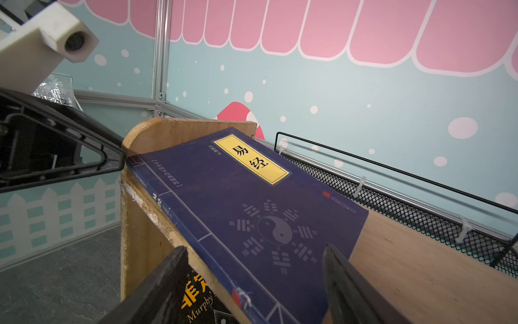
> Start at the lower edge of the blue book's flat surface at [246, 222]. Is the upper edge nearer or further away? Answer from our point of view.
Further away
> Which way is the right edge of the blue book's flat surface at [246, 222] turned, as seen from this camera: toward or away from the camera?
Away
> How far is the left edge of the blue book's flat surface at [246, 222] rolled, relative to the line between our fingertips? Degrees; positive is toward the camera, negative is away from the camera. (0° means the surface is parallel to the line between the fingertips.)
9
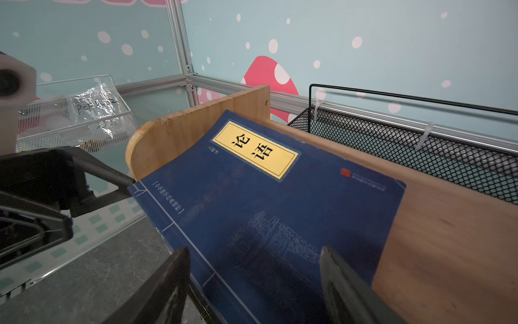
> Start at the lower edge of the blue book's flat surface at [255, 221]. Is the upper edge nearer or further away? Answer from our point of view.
Further away
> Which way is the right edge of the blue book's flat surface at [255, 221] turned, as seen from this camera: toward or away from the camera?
Toward
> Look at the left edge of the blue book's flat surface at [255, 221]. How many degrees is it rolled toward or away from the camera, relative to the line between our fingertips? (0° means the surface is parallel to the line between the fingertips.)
8 degrees away
